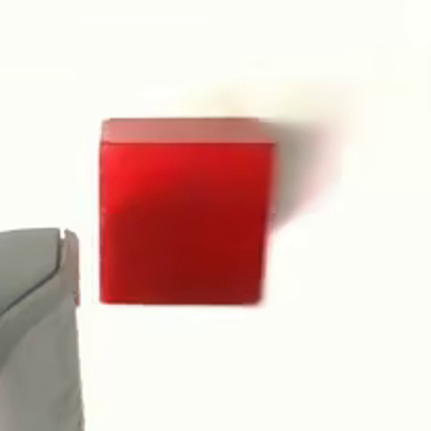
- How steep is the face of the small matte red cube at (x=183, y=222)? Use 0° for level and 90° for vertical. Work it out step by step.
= Normal (right, down, forward): [0.10, 0.24, -0.97]
Up: [0.10, 0.26, -0.96]
Result: 1°.
